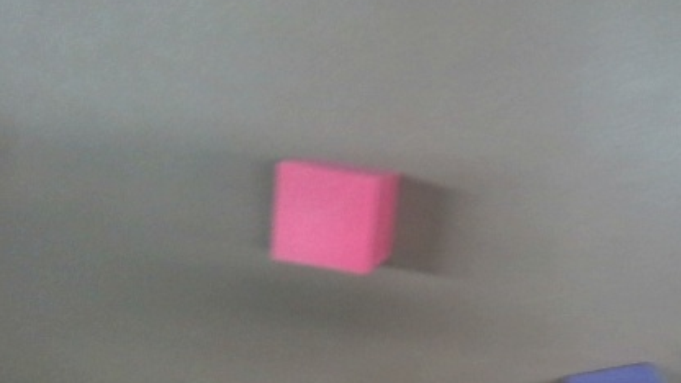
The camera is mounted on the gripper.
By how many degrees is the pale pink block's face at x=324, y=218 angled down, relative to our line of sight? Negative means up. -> 8
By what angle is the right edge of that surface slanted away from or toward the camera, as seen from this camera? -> toward the camera by 19°
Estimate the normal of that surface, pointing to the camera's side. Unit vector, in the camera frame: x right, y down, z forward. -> x=-0.31, y=0.09, z=-0.95
